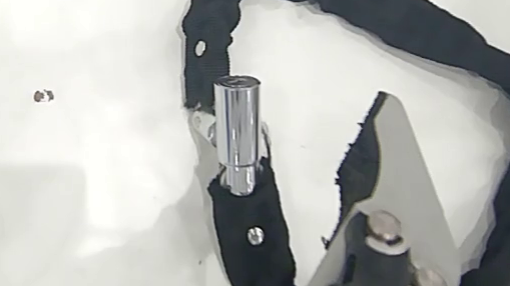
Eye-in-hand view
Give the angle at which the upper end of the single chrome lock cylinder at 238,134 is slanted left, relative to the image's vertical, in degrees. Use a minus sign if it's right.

3

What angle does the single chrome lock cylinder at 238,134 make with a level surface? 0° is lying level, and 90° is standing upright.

36 degrees

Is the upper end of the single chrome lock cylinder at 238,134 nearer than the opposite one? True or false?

true

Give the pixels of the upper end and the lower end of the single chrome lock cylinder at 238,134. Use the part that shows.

234,75 and 241,195

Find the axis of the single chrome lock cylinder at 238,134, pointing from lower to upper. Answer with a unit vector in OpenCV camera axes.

x=-0.02, y=-0.85, z=-0.52

